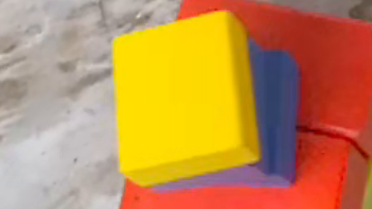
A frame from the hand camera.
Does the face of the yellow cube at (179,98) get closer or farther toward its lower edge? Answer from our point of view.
Closer.
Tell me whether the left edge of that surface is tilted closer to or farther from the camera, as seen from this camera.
Farther.
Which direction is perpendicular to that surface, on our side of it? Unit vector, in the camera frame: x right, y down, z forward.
x=-0.35, y=-0.26, z=-0.90
